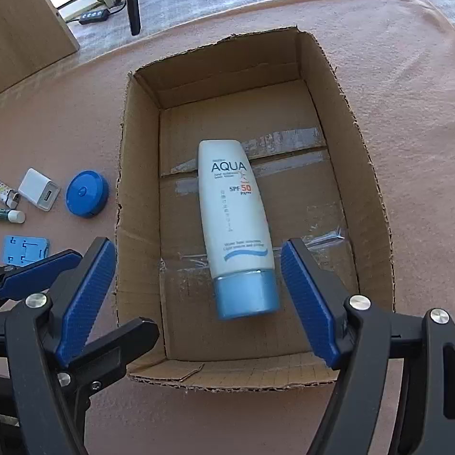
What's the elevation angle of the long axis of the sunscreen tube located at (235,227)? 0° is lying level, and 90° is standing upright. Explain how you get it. Ends: upper (218,137); lower (250,316)
Axis, lower to upper (right, down, forward): [-0.16, -0.92, 0.36]
Up: [-0.21, -0.23, -0.95]
Result: 5°
